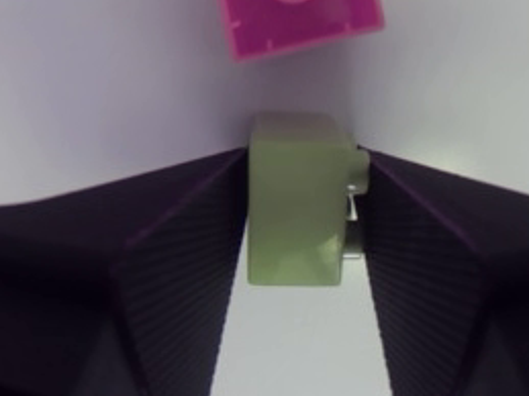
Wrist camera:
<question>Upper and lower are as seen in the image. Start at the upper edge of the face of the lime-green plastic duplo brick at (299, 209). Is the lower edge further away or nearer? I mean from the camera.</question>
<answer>further away</answer>
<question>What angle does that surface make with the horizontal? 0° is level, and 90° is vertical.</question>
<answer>4 degrees</answer>
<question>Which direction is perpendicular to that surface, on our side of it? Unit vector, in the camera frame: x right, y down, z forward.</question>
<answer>x=-0.06, y=0.43, z=-0.90</answer>
